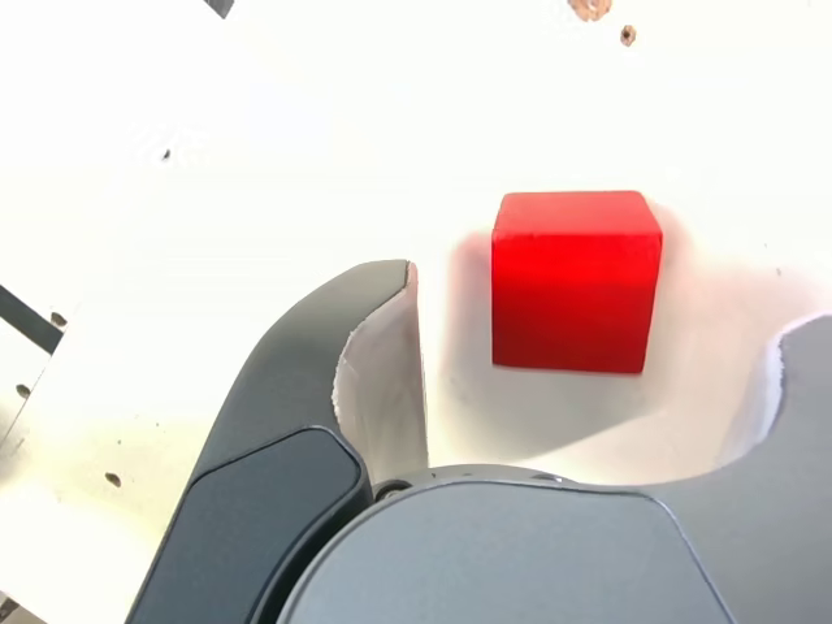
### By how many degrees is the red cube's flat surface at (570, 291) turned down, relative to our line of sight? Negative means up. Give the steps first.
Normal (right, down, forward): [-0.22, 0.38, -0.90]
Result: 20

